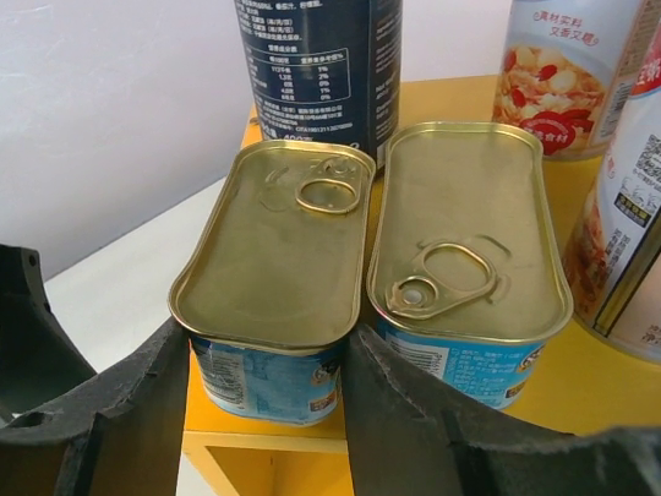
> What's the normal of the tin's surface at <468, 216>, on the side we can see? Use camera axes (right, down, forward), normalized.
[-0.05, -0.66, -0.75]
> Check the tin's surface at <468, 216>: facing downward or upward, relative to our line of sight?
Up.
